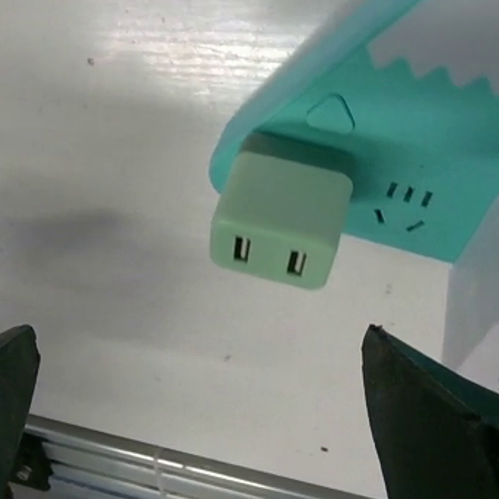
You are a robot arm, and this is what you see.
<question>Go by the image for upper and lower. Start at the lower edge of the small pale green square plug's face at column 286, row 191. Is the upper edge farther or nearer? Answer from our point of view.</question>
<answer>Farther.</answer>
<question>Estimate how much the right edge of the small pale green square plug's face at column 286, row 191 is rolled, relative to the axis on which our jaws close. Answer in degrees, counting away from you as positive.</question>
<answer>3</answer>
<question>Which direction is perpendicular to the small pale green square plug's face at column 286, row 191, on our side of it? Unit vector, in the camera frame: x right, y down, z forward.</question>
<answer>(0.09, -0.63, -0.77)</answer>
